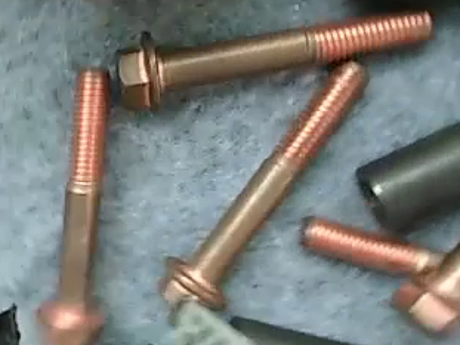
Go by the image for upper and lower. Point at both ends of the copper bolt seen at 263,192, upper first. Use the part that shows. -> 361,66 and 174,306
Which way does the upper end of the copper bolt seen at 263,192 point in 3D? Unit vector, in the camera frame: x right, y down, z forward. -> [0.59, -0.81, 0.03]
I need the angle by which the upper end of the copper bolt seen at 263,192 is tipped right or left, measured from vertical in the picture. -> Right by 38 deg.
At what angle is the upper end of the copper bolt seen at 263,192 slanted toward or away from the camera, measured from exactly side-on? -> Away from the camera by 2 deg.
